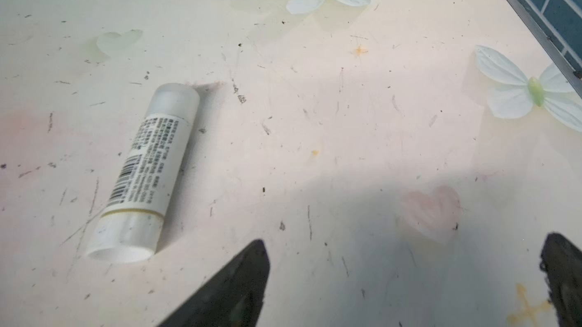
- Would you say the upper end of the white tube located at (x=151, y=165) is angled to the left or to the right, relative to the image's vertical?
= To the right.
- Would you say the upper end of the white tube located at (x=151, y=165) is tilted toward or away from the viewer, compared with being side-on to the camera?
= Away from the viewer.
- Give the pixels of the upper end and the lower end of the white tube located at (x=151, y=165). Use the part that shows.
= (x=180, y=84) and (x=117, y=262)
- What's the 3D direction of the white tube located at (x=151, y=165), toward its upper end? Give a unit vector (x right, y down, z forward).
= [0.00, -0.88, 0.47]
